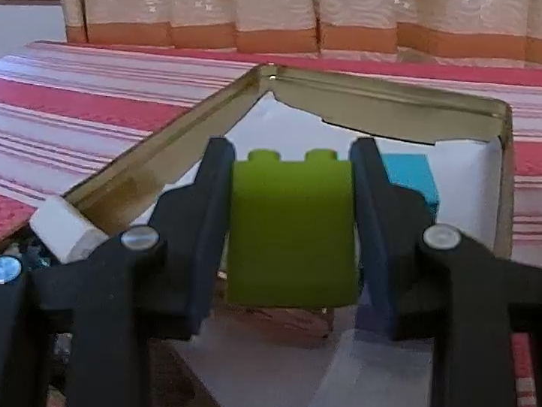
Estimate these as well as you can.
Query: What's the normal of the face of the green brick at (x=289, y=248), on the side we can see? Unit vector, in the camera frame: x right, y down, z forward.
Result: [-0.06, -0.04, -1.00]
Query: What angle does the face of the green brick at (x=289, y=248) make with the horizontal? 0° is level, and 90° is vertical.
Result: 49 degrees.
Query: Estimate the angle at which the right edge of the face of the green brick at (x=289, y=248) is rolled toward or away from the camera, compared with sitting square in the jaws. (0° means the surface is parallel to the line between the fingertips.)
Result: 2 degrees toward the camera.
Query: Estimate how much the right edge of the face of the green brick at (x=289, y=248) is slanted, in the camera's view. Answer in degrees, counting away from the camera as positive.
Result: -1
